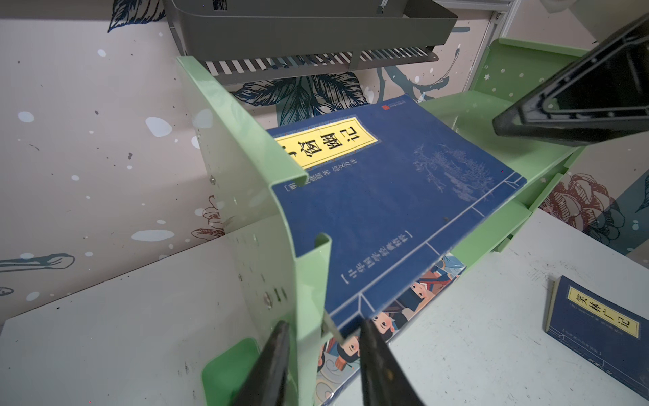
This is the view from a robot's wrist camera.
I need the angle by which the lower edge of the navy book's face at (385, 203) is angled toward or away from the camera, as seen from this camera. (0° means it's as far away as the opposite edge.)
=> 43° toward
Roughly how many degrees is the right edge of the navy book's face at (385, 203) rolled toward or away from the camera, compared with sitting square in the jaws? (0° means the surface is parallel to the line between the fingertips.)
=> 6° away
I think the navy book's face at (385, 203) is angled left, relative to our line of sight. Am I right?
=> no
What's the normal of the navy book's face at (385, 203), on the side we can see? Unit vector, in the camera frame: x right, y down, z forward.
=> (0.11, -0.65, -0.75)
